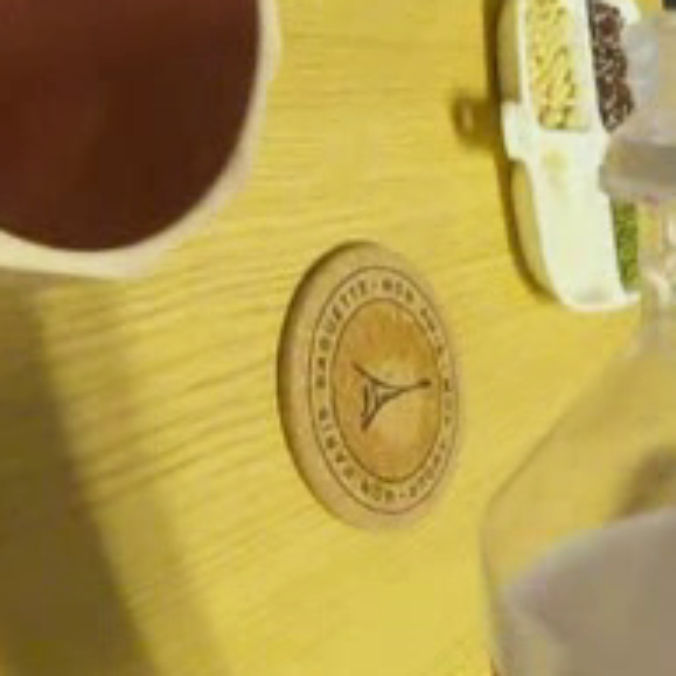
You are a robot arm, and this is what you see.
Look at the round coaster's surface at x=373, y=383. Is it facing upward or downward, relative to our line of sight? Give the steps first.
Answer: Normal (right, down, forward): [0.73, -0.15, -0.66]
Result: upward
